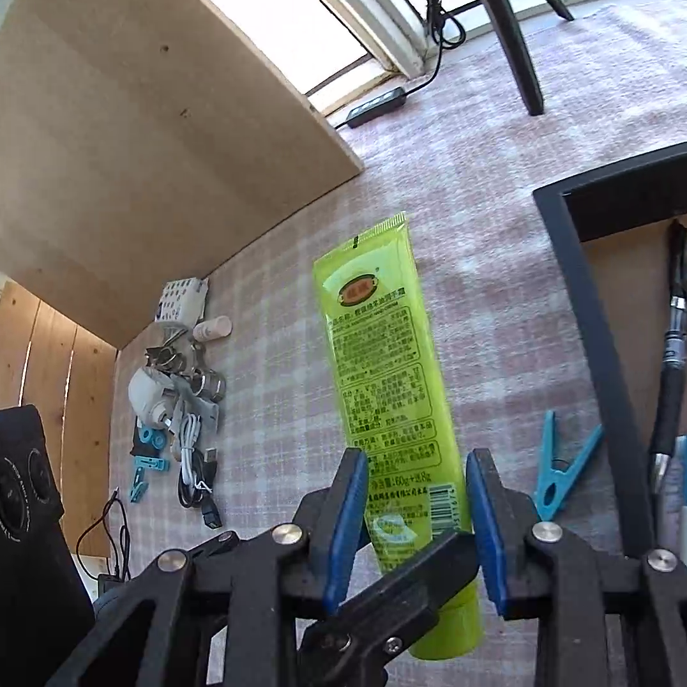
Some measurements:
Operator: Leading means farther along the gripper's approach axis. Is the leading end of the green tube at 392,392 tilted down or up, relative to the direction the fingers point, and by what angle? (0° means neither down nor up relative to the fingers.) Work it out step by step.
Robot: Ends: upper 356,221; lower 432,562
Axis, lower to upper (right, down, forward): [-0.18, -0.95, 0.25]
Fingers: [0.18, -0.23, 0.96]
Result: 64 deg up
